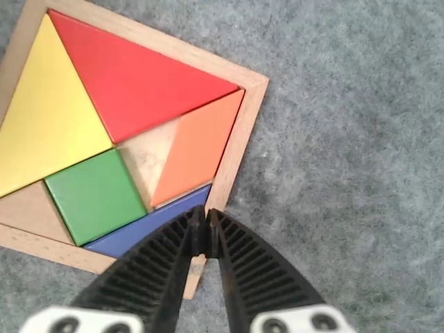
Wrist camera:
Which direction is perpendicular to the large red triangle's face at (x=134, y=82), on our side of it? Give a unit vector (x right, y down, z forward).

(0.15, 0.00, -0.99)

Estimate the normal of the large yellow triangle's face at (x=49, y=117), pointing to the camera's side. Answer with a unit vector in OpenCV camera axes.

(0.13, 0.00, -0.99)

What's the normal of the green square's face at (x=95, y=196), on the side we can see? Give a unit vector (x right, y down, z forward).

(0.13, 0.02, -0.99)

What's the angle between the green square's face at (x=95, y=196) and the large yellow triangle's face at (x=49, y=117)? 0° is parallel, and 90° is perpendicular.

1 degree

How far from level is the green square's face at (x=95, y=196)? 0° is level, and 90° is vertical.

3 degrees

